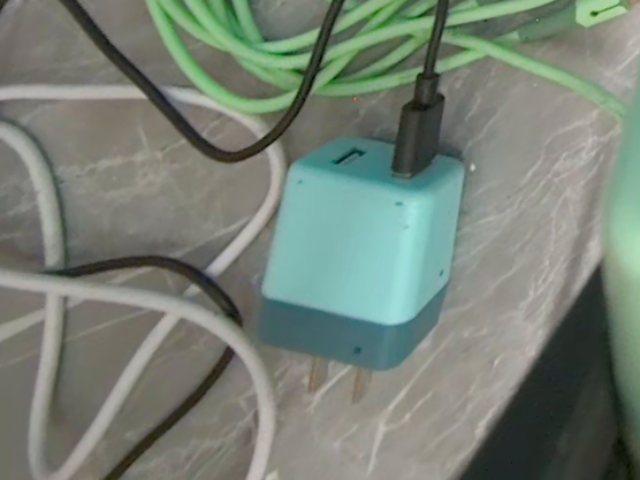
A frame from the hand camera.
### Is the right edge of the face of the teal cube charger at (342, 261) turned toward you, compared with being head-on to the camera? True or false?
true

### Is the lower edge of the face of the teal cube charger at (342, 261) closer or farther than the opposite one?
farther

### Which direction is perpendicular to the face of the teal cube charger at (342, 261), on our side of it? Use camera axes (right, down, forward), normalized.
(-0.52, 0.33, -0.79)

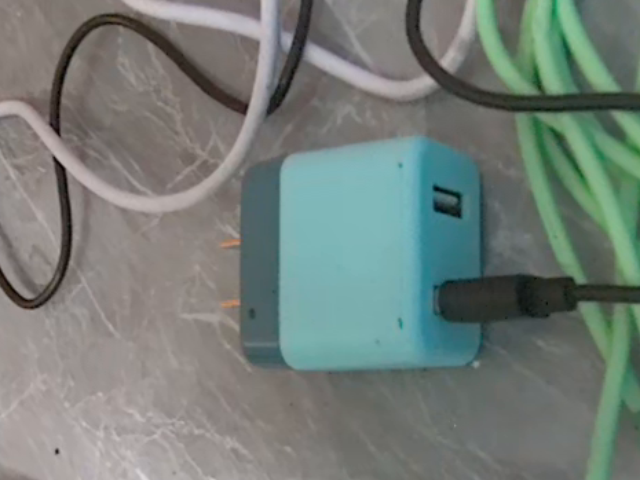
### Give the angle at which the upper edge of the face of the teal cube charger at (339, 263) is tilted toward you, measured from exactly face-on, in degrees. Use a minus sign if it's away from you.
-7

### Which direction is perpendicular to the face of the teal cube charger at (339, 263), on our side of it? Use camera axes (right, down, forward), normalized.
(-0.62, -0.11, -0.78)

